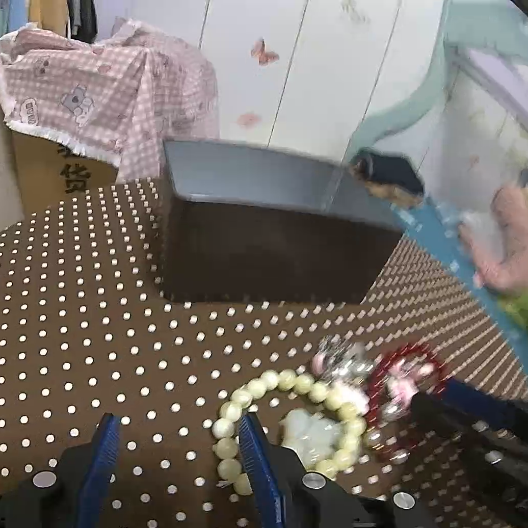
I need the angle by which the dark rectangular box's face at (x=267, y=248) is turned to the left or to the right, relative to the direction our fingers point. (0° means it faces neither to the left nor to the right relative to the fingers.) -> To the right by 7 deg
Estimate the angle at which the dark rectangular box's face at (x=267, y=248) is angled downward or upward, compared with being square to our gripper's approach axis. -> Downward by 40 deg
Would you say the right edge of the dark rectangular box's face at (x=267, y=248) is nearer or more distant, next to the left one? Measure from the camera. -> More distant
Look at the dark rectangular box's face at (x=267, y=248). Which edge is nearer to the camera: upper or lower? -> The upper edge
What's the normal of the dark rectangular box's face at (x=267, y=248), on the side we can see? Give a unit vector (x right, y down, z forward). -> [0.27, 0.66, -0.70]
